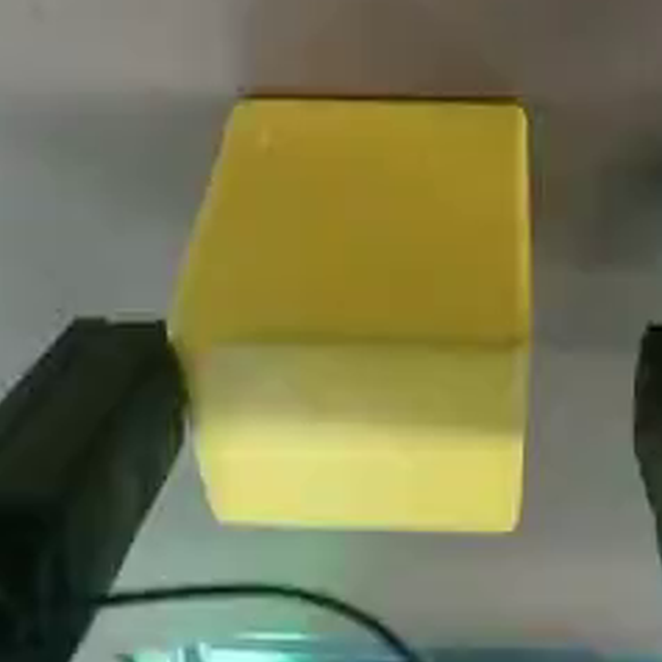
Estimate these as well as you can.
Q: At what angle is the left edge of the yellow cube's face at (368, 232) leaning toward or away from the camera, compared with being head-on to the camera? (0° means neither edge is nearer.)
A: away by 5°
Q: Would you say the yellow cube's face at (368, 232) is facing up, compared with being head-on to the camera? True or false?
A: true
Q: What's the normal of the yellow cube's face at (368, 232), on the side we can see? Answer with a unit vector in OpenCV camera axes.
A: x=-0.09, y=-0.64, z=-0.76
